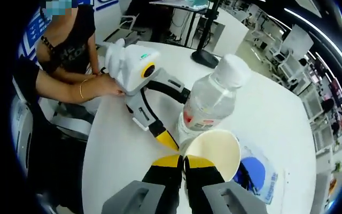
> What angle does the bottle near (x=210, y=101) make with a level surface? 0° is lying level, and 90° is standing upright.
78 degrees
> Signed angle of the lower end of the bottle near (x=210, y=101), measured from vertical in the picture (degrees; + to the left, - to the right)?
37
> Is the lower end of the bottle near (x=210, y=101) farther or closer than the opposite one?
Farther
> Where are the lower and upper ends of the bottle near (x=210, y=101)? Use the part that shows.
(x=177, y=142) and (x=241, y=59)
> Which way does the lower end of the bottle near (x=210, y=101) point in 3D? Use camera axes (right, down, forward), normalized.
(-0.27, 0.61, 0.75)
